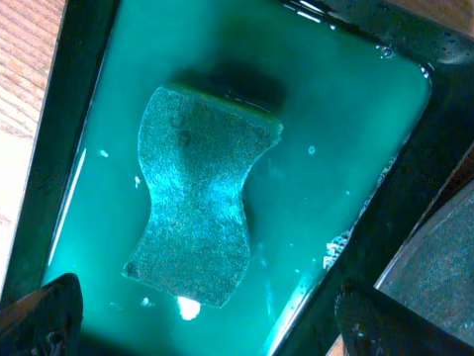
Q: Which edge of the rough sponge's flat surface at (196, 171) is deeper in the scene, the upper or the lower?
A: lower
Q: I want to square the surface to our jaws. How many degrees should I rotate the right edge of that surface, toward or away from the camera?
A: turn it away from the camera by 6°
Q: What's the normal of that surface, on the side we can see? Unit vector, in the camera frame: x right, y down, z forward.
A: (-0.03, 0.30, -0.95)
